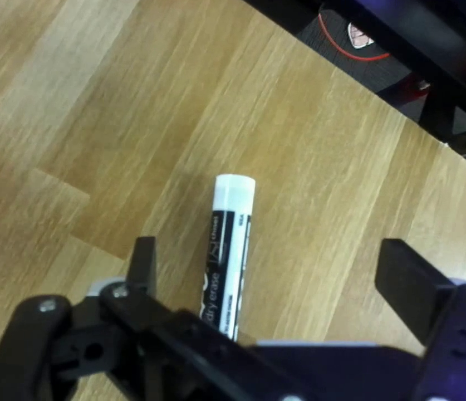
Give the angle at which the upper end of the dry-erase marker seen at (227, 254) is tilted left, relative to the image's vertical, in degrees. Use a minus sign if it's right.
-7
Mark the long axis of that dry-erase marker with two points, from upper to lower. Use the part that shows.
(236, 174) and (217, 338)
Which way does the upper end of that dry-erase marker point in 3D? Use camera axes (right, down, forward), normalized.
(0.11, -0.98, 0.16)
